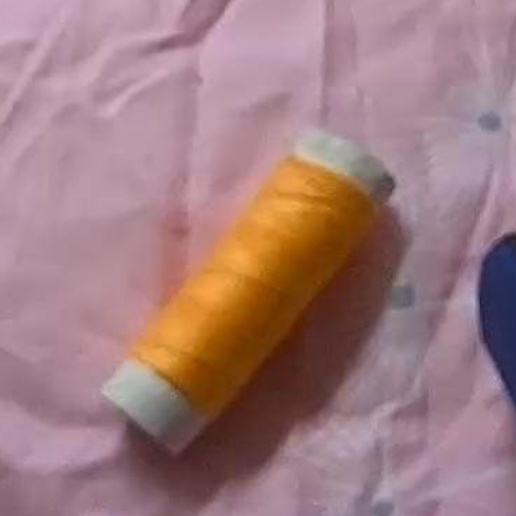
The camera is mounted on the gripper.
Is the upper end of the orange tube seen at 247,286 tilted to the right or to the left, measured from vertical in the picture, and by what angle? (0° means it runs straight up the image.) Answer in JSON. {"direction": "right", "degrees": 37}
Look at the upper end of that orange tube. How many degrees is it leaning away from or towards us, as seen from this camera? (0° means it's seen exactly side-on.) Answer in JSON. {"direction": "away", "degrees": 15}
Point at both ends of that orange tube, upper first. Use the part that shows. 353,141 and 137,426
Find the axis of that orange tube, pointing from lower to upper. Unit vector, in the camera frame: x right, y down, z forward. [0.57, -0.77, 0.29]
